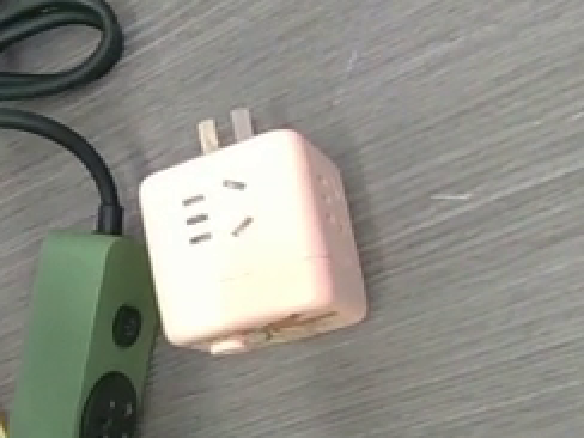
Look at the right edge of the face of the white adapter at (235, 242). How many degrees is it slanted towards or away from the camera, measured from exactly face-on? 22° towards
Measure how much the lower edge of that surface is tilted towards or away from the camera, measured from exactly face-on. 10° towards
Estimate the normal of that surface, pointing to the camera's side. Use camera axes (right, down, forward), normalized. (-0.31, -0.18, -0.93)
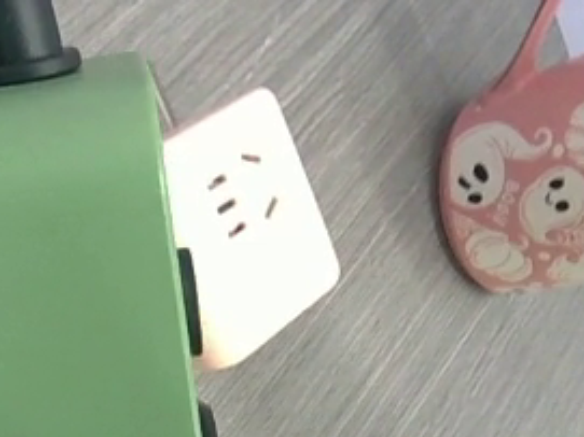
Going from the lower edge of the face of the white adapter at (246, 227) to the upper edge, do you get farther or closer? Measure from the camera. farther
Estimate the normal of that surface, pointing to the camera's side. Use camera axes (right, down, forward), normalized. (0.69, -0.17, -0.70)
